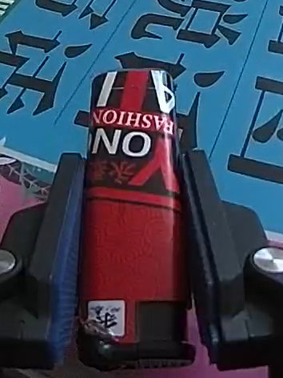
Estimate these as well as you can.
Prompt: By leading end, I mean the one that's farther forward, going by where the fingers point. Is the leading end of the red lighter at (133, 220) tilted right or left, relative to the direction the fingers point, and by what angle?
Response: left by 2 deg

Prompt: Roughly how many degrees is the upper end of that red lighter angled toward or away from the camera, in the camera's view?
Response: away from the camera by 28 deg

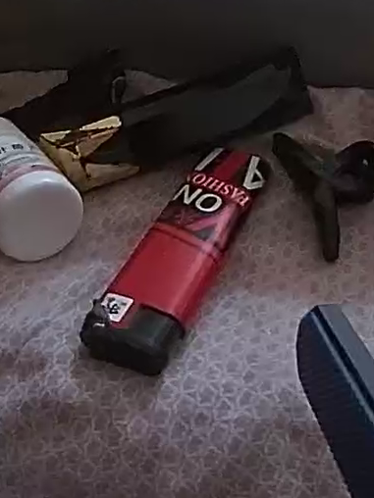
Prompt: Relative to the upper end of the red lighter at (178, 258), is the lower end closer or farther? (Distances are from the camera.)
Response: closer

